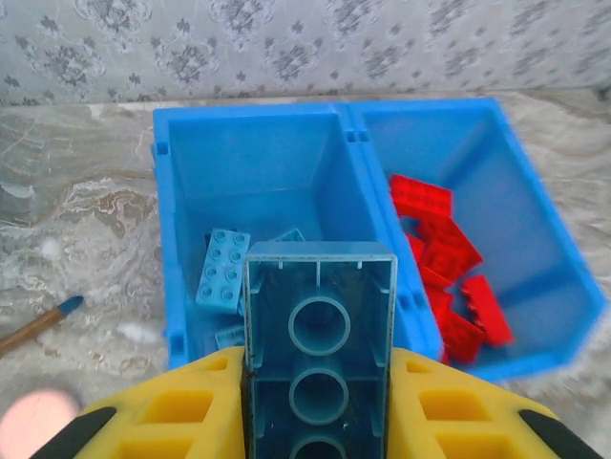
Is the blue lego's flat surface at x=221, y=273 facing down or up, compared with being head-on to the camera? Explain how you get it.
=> Normal (right, down, forward): x=0.13, y=-0.41, z=-0.90
Result: Up.
